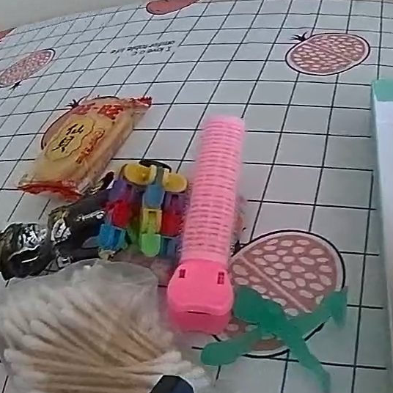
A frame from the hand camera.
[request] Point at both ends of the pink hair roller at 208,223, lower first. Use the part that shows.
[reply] 197,332 and 225,115
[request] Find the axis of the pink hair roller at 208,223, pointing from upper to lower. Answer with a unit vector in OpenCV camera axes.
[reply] (-0.13, 0.83, -0.55)
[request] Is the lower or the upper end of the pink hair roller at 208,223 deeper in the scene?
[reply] the upper end
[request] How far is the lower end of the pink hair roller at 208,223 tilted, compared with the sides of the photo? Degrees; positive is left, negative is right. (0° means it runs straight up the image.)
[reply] 7
